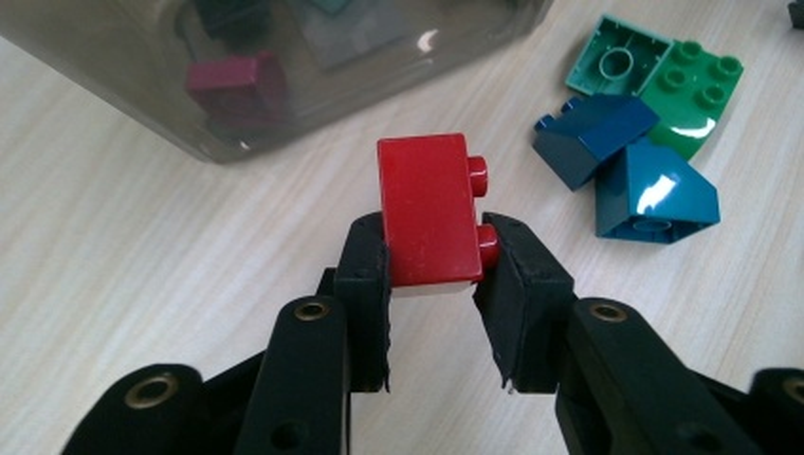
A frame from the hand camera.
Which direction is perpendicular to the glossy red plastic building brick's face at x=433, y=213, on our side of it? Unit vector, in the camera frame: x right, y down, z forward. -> (-0.04, -0.24, -0.97)
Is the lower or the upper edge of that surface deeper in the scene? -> The upper edge.
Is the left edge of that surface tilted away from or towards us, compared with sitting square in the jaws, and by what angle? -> 2° away from us.
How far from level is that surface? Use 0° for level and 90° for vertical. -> 4°.
